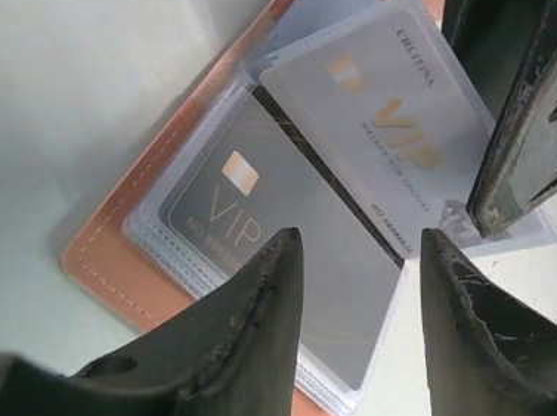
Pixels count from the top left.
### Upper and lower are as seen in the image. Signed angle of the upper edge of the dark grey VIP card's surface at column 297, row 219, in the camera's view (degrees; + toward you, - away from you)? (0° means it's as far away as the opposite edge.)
-9

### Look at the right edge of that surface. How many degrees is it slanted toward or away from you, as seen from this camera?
away by 44°

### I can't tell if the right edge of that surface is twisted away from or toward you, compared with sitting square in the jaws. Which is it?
away

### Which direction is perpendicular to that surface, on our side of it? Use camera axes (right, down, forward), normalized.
[0.67, -0.12, -0.73]

